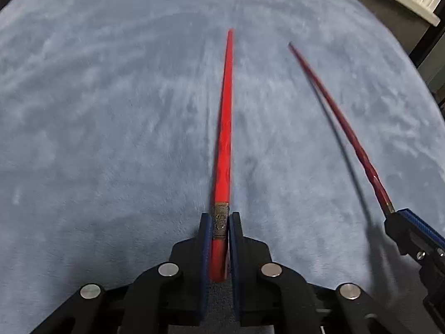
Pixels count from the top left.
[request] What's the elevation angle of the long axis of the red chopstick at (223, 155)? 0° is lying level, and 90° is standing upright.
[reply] 6 deg.
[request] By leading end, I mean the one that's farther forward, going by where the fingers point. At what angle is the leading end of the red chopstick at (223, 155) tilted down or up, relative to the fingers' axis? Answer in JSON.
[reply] {"direction": "up", "degrees": 37}
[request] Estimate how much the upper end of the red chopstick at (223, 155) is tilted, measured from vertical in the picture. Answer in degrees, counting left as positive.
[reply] -3
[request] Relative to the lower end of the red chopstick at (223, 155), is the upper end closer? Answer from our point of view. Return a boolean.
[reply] False
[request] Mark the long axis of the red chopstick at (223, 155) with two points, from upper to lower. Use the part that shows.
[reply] (230, 29) and (217, 281)
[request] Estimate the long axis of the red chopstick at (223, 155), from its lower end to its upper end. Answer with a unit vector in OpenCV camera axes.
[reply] (0.05, -0.82, 0.56)
